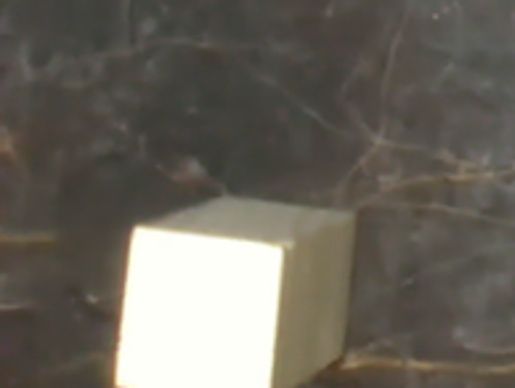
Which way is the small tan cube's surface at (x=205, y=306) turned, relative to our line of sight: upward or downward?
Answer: down
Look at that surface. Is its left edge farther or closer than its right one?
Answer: farther
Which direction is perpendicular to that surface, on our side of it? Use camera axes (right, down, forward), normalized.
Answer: (-0.47, 0.15, -0.87)
